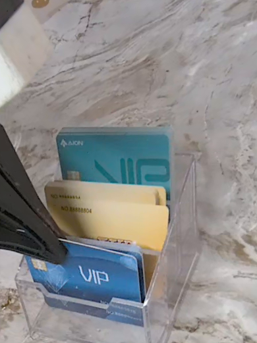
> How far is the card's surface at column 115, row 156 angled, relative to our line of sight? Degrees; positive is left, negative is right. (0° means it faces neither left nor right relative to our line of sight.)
29
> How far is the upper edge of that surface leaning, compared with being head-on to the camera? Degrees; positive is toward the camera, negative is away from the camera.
18
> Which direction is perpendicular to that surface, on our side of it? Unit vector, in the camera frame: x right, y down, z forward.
(-0.44, 0.29, -0.85)
